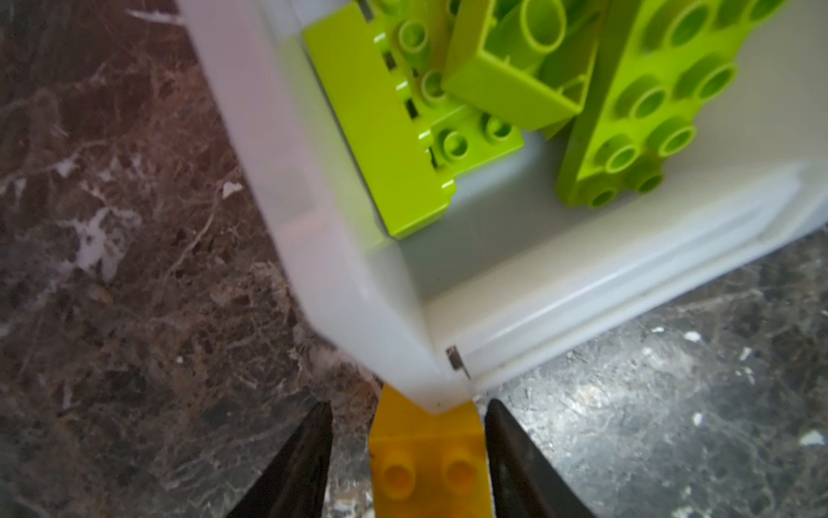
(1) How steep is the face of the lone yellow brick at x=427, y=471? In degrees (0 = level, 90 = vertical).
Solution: 1 degree
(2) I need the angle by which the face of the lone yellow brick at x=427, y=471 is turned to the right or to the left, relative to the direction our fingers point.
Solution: 5 degrees left
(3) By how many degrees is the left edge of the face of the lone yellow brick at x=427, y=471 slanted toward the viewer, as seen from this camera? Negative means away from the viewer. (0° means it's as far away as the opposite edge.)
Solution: 0
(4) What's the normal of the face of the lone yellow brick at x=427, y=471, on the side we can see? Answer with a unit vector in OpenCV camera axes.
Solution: x=-0.03, y=-0.01, z=-1.00
